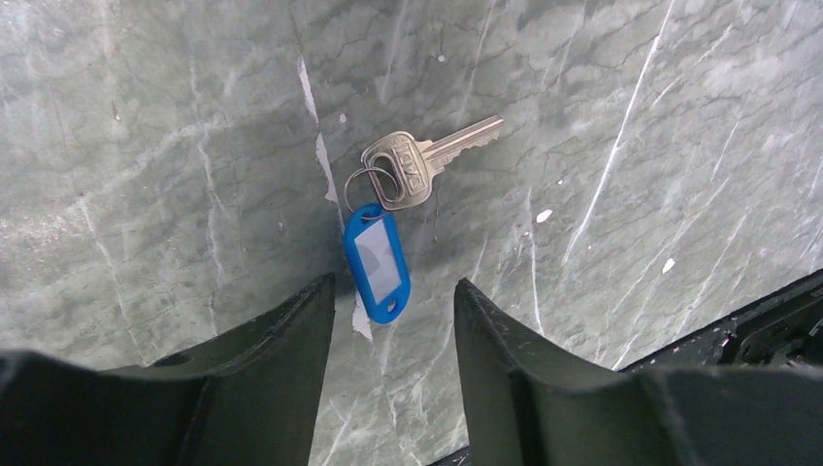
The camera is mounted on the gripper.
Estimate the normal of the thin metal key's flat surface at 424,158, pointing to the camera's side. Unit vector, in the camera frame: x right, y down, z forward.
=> (0.38, 0.41, -0.83)
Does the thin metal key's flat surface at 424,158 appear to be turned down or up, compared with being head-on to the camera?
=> Down.
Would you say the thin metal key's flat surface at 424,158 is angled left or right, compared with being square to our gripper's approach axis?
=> Right.
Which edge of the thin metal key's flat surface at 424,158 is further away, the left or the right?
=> Right.
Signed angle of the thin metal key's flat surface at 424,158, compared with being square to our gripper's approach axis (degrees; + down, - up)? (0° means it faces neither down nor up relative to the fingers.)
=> -25
